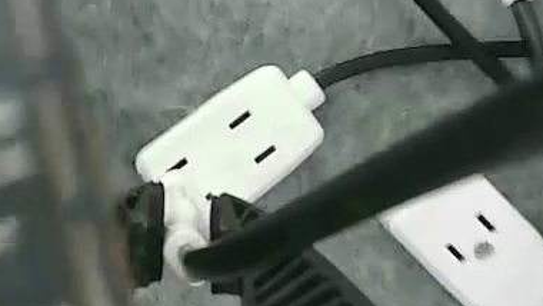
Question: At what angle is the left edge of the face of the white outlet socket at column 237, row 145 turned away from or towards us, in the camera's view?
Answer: Towards by 1 degree

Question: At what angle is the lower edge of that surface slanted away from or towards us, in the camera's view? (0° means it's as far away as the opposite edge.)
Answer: Towards by 3 degrees

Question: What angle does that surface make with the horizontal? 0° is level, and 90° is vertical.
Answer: 7 degrees

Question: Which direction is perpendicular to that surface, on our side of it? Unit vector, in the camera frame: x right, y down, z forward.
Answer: x=0.06, y=-0.03, z=-1.00

